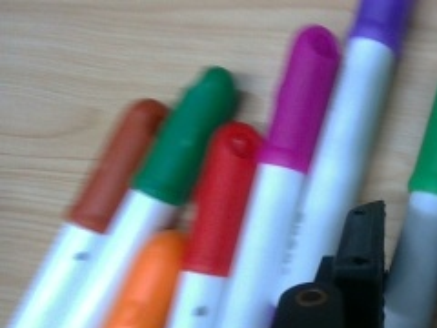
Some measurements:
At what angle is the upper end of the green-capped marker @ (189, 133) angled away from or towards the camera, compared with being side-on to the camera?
5° away.
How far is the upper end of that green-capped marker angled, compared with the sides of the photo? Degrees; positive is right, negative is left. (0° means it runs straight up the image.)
32
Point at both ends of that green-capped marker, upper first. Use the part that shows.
(228, 71) and (149, 196)
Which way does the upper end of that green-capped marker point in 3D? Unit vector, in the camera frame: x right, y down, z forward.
[0.51, -0.86, 0.06]
